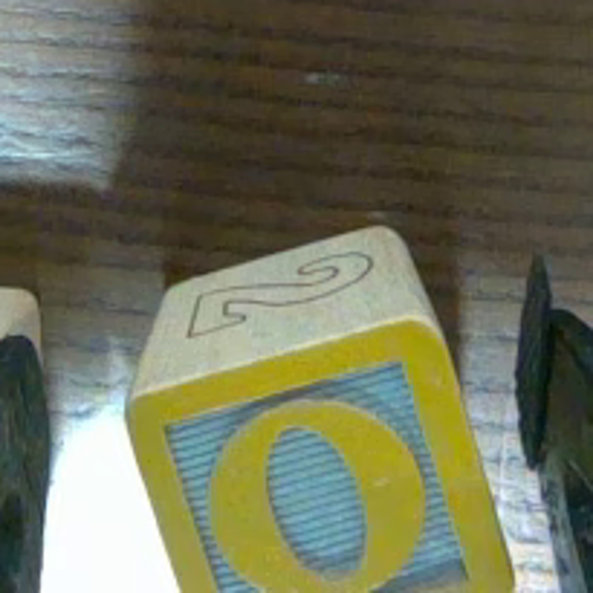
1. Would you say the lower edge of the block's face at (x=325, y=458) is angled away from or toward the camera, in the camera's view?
Away from the camera
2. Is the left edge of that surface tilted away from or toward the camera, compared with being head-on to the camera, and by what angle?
Toward the camera by 3°
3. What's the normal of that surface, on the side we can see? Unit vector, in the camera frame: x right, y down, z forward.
(0.02, 0.28, -0.96)
